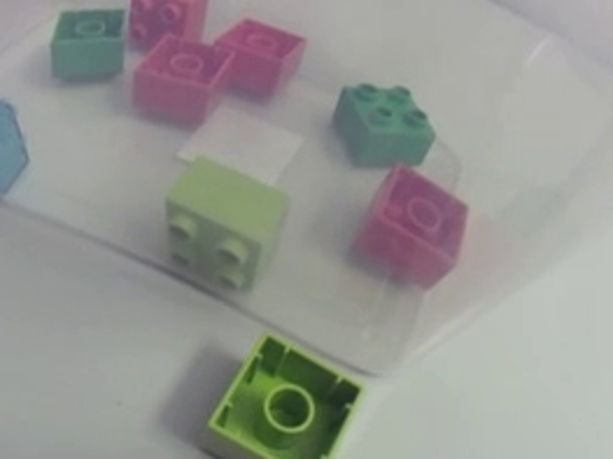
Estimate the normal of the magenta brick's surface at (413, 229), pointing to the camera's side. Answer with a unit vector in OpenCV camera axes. [-0.36, 0.72, -0.59]
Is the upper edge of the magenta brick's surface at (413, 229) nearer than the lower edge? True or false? true
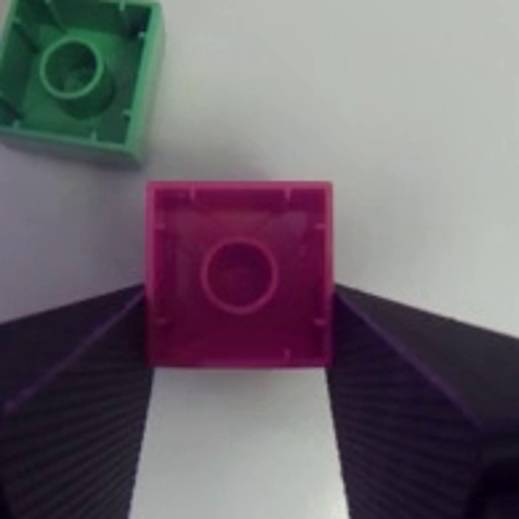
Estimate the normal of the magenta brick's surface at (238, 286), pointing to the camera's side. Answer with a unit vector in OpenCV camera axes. [0.03, 0.00, -1.00]
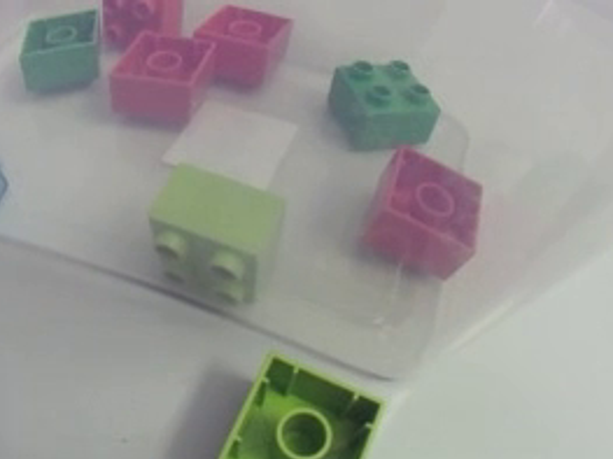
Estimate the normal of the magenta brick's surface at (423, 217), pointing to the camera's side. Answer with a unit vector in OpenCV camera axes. [-0.31, 0.79, -0.53]
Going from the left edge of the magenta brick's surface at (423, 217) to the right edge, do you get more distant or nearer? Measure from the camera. nearer
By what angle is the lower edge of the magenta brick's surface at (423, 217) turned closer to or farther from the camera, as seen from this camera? 51° farther from the camera
